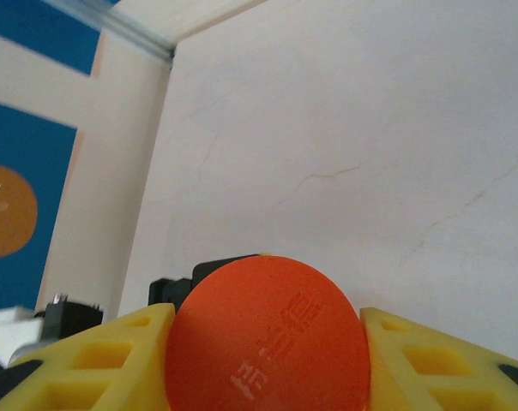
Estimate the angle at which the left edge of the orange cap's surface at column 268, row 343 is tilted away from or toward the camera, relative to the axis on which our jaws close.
Away by 1 degree
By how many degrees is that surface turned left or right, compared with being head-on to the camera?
0 degrees
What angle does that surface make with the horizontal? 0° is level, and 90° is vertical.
42 degrees
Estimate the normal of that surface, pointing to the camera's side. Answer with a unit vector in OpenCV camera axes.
[-0.03, -0.41, -0.91]
